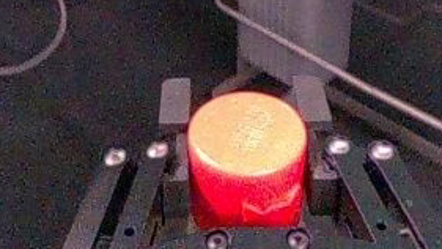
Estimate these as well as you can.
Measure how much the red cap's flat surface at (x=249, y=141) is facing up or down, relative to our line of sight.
up by 49°
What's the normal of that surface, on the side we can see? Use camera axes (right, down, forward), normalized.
x=-0.01, y=-0.77, z=-0.64
